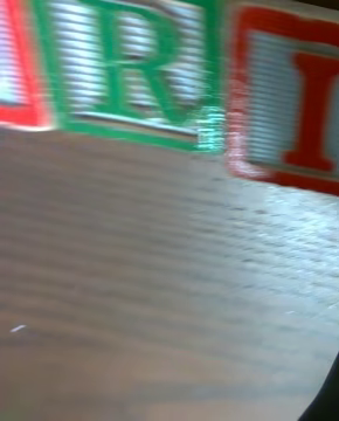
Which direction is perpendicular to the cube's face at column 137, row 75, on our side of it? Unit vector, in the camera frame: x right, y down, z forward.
(-0.43, 0.48, -0.76)
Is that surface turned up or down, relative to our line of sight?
Down
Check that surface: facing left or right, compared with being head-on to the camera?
Left
